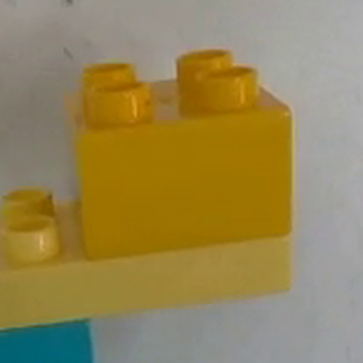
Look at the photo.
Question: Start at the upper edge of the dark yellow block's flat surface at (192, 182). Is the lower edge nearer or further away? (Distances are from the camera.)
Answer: further away

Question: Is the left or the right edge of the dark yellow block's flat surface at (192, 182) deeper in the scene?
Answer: right

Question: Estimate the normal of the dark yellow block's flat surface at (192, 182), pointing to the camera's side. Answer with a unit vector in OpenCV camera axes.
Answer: (0.17, 0.26, -0.95)

